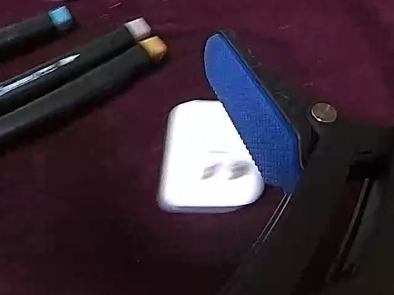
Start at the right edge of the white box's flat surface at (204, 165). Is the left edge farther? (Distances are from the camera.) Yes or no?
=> No
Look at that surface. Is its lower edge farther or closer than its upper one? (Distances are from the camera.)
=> Closer
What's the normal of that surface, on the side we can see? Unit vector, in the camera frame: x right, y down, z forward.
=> [0.23, -0.25, -0.94]
